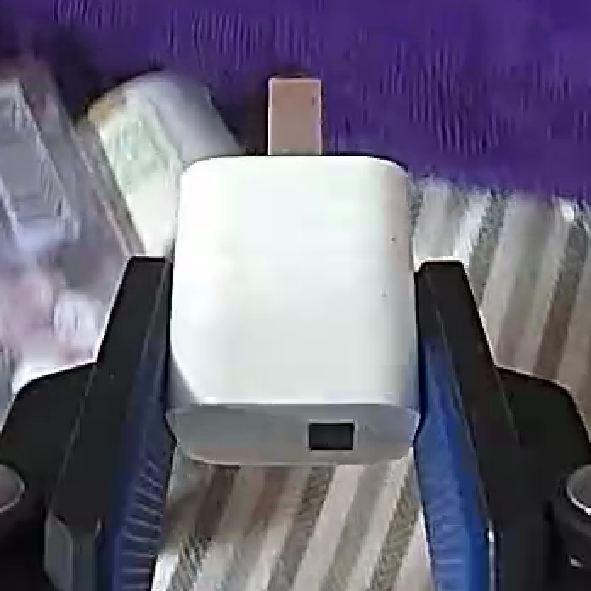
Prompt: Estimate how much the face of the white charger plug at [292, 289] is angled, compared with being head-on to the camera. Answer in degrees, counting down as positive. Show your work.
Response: Normal (right, down, forward): (-0.11, -0.38, -0.92)
Result: -23

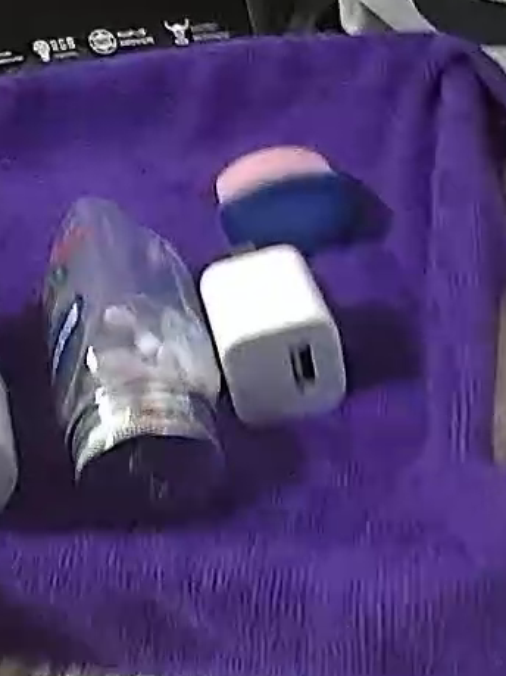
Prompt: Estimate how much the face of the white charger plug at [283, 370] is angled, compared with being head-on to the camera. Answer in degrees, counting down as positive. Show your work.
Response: Normal (right, down, forward): (0.18, 0.58, -0.80)
Result: 38

